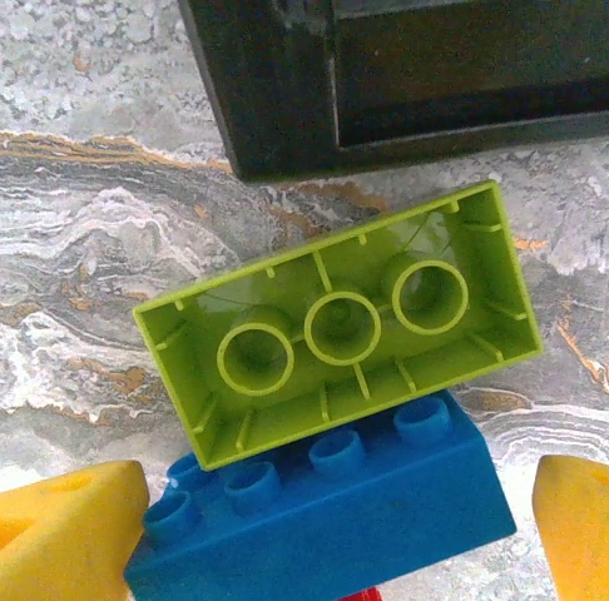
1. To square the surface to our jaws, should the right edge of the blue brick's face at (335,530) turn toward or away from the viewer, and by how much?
turn it toward the viewer by 4°
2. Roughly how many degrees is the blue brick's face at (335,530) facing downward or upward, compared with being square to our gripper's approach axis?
up by 17°
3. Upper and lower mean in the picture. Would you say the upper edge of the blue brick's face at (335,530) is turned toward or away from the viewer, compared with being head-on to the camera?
toward
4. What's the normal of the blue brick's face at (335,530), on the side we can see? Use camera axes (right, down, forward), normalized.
(0.00, 0.15, -0.99)
